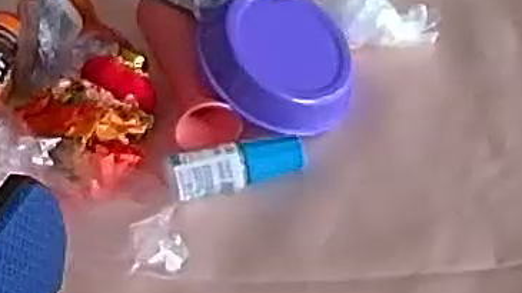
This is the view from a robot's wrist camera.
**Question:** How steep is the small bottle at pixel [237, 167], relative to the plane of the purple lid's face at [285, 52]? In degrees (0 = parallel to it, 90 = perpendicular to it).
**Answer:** 23 degrees.

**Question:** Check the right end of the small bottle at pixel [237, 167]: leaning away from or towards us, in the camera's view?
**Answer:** Away.

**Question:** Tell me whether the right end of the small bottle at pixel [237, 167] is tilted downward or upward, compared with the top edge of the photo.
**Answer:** Up.

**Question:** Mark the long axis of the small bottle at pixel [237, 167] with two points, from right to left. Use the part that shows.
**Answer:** [304, 150] and [170, 183]

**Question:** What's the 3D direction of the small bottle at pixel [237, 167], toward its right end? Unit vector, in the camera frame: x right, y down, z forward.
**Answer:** x=0.95, y=-0.24, z=0.18

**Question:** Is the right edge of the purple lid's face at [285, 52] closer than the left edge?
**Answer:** Nope.

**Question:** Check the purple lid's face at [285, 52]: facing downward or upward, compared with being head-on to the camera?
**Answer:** Up.

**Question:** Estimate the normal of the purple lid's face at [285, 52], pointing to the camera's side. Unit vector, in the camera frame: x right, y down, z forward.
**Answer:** x=0.44, y=-0.47, z=-0.77

